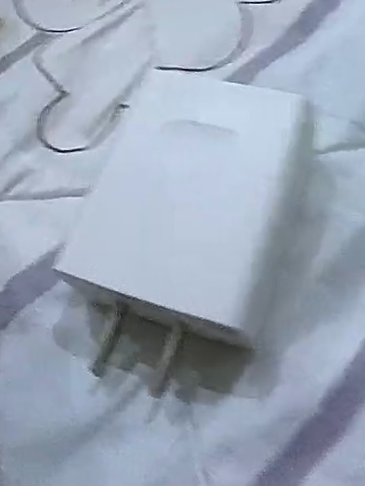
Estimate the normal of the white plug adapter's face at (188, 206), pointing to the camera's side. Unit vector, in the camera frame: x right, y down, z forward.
x=-0.14, y=-0.39, z=-0.91
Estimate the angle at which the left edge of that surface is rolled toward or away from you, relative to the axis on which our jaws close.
8° away
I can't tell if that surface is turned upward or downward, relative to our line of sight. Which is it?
up
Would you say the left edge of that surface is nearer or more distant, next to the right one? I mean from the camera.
more distant
